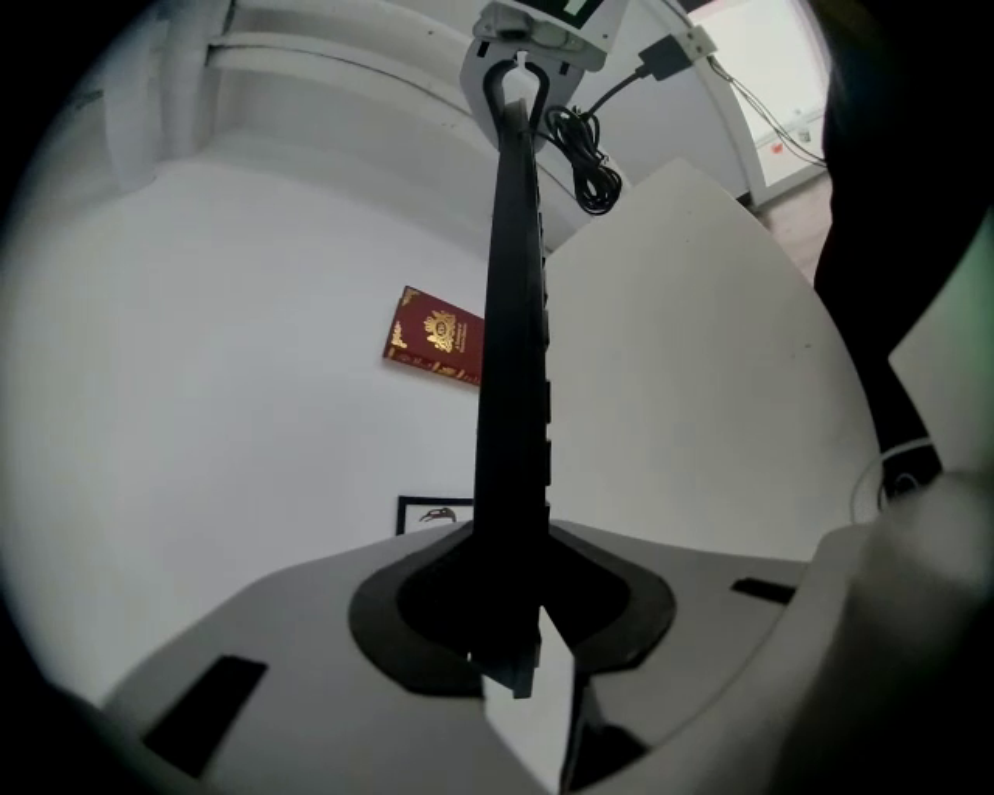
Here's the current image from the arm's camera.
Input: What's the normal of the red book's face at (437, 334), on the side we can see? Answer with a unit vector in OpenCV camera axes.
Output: x=0.58, y=-0.28, z=-0.77
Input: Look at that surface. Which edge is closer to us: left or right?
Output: The left edge.
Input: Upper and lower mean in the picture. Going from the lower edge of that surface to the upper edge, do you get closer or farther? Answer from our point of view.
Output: Farther.
